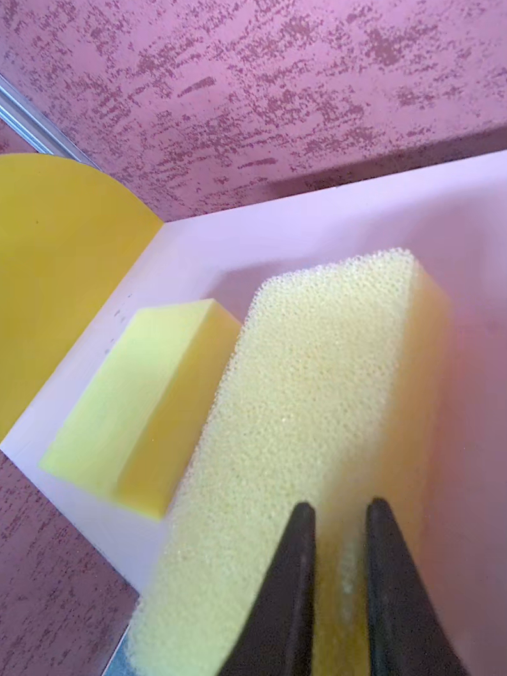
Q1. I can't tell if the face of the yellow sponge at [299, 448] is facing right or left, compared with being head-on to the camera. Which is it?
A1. left

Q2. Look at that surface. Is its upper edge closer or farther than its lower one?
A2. farther

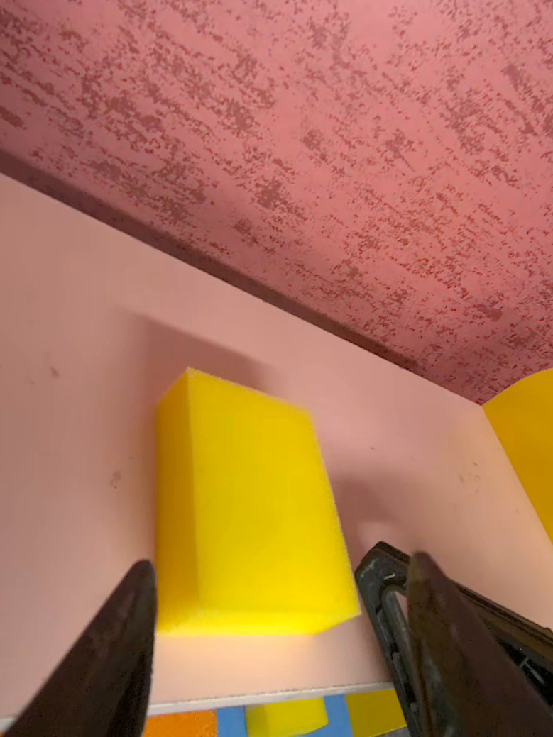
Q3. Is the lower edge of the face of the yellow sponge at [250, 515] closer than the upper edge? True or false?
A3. true

